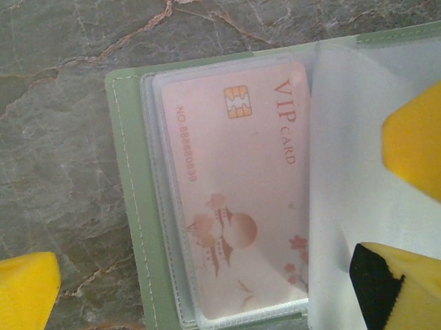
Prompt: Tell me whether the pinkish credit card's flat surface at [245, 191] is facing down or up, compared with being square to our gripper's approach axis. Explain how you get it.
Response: Normal (right, down, forward): (0.12, 0.02, -0.99)
Fingers: (-0.04, -0.48, 0.87)
Result: Up

